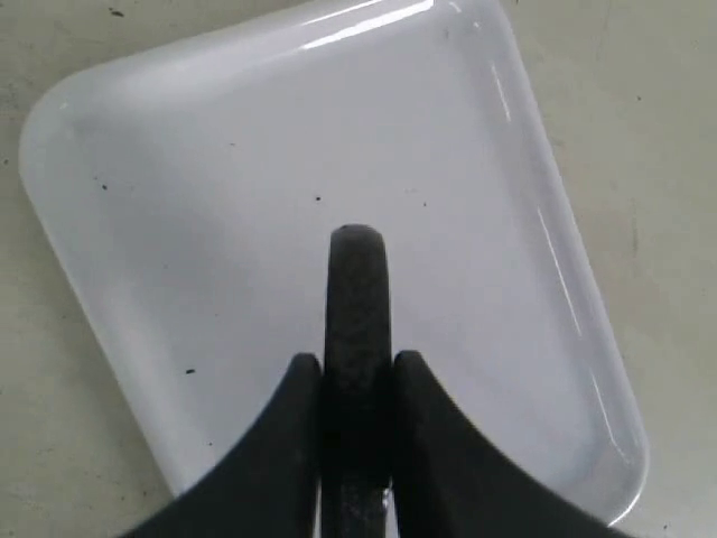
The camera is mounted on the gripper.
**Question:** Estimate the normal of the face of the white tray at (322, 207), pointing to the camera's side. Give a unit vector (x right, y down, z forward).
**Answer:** (0.32, 0.06, -0.94)

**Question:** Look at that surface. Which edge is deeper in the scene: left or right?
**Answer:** Right.

